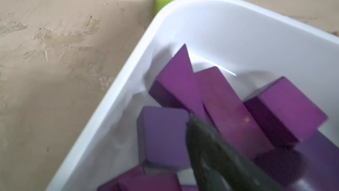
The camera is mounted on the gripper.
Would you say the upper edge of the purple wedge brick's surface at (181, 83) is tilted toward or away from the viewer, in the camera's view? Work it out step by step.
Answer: Normal (right, down, forward): (0.28, -0.30, -0.91)
Result: Away
